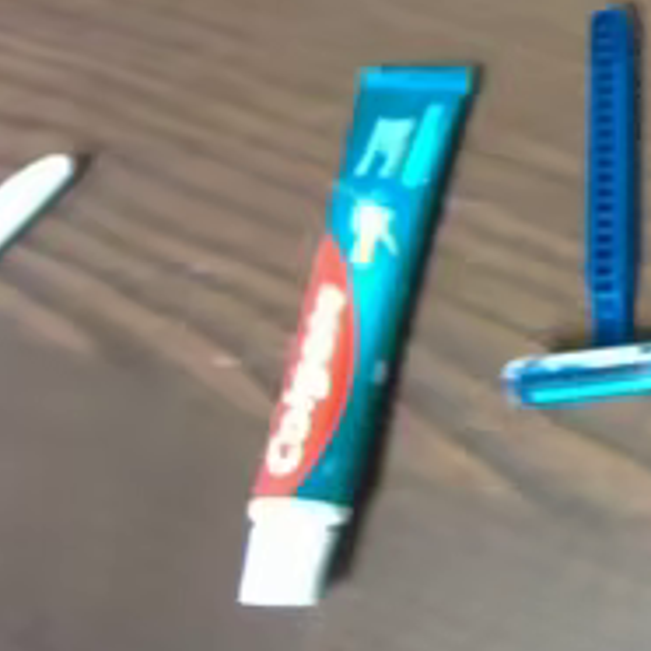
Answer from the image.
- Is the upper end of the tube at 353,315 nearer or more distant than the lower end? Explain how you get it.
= Ends: upper 424,56; lower 274,605
Axis, lower to upper (right, down, forward): [0.21, -0.95, 0.23]
Result: More distant
